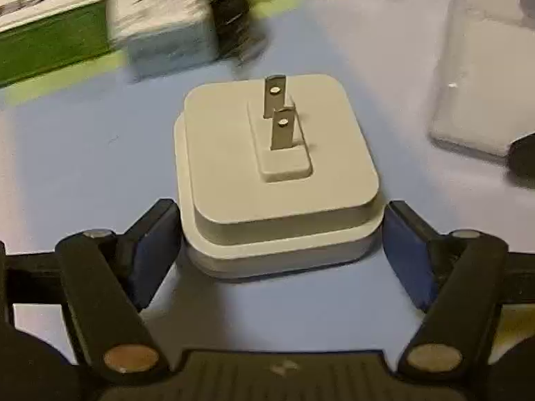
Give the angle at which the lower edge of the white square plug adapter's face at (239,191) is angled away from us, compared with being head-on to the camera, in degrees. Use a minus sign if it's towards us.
-30

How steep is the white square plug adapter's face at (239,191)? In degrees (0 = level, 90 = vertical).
3°

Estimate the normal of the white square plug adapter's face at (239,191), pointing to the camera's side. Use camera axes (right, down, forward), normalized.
[0.02, -0.48, -0.87]

